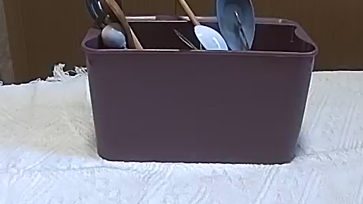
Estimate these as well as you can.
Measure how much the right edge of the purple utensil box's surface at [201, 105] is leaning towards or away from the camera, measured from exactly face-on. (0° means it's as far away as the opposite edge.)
Away by 4 degrees
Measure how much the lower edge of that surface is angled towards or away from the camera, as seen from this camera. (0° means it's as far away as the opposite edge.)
Away by 29 degrees
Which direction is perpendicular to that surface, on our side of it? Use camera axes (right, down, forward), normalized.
x=0.02, y=0.47, z=-0.88
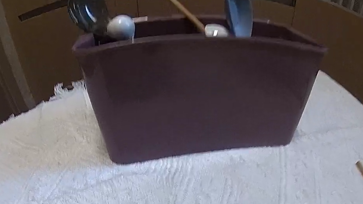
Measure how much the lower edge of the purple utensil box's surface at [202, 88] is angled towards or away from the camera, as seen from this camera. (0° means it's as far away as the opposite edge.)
Away by 29 degrees
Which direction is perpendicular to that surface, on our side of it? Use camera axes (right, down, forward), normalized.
x=0.22, y=0.51, z=-0.83
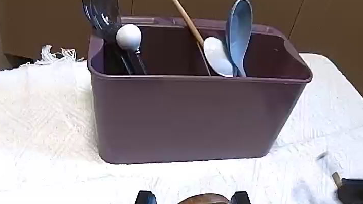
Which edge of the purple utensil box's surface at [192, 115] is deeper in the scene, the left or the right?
Right
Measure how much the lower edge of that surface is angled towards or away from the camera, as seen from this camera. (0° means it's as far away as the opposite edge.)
Away by 47 degrees
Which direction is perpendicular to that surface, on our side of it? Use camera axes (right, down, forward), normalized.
x=0.18, y=0.68, z=-0.71
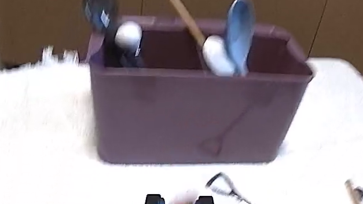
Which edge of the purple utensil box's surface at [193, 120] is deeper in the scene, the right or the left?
Right
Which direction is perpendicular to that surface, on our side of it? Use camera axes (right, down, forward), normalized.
x=0.13, y=0.64, z=-0.76
